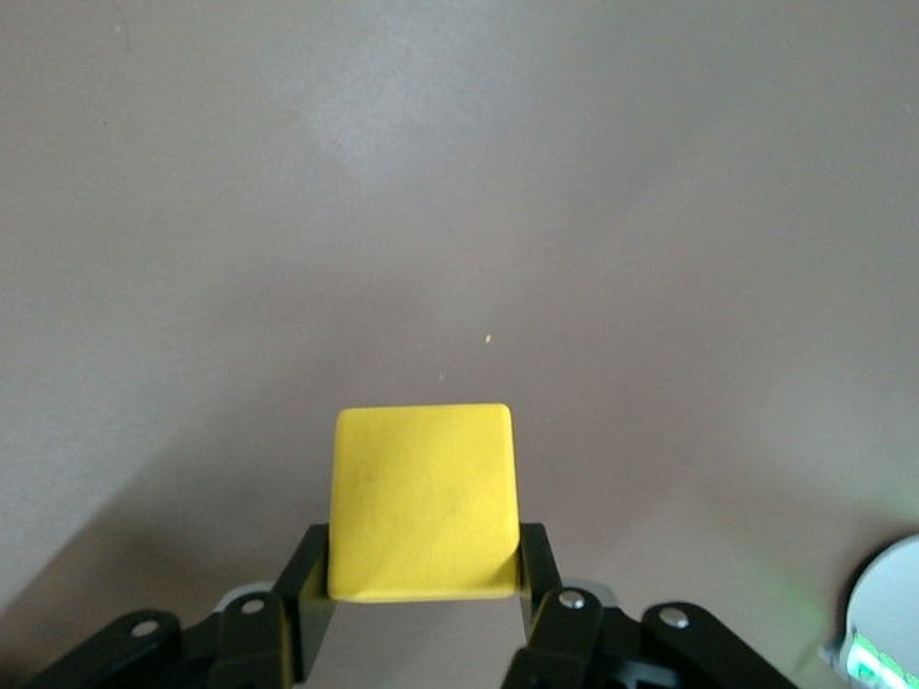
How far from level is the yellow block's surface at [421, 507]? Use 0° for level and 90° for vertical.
36°.
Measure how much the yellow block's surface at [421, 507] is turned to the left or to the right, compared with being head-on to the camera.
5° left.
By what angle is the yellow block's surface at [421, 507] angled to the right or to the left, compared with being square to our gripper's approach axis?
1° left.
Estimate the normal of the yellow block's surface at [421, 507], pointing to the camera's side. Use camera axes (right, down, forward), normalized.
x=-0.02, y=-0.34, z=-0.94
